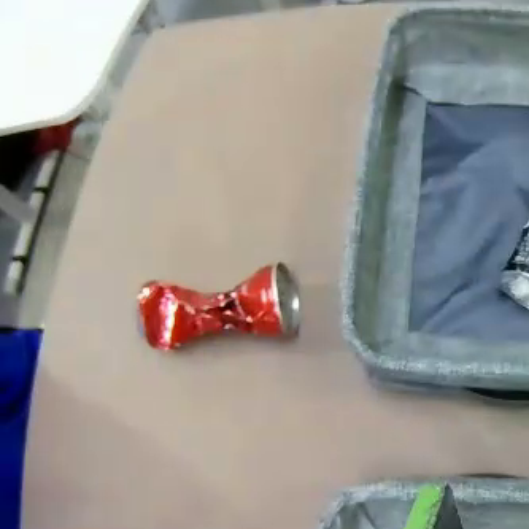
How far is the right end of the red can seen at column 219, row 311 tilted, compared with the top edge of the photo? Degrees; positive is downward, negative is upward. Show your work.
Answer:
Ends: right column 300, row 302; left column 139, row 322
Result: -7
